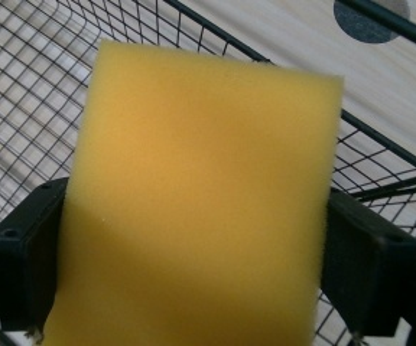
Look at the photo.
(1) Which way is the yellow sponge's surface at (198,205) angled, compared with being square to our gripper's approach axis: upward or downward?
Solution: up
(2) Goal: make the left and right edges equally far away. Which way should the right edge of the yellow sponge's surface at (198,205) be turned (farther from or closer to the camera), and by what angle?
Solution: turn it closer to the camera by 7 deg
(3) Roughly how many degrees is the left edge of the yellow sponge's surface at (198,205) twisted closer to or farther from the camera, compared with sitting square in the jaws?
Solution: farther by 1 deg
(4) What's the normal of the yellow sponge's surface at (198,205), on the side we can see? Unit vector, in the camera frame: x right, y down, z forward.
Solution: [0.16, -0.06, -0.99]
